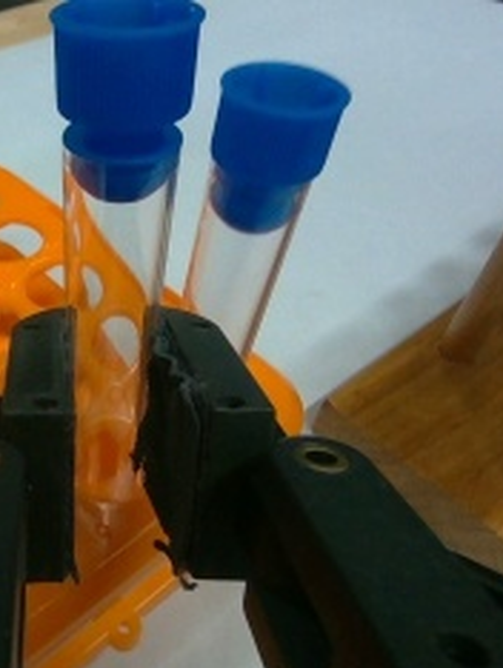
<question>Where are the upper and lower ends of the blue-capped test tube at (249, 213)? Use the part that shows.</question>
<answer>(287, 64) and (215, 346)</answer>
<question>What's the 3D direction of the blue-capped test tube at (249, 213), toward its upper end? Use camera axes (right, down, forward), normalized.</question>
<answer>x=0.19, y=-0.62, z=-0.76</answer>
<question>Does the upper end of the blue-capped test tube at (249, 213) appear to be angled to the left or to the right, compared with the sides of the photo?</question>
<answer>right</answer>
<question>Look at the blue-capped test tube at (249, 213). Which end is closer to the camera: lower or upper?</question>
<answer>upper</answer>
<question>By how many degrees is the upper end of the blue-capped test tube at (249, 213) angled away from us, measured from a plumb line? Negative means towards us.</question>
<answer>-5</answer>
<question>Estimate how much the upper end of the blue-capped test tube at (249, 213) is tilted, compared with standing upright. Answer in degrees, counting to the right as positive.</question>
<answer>0</answer>
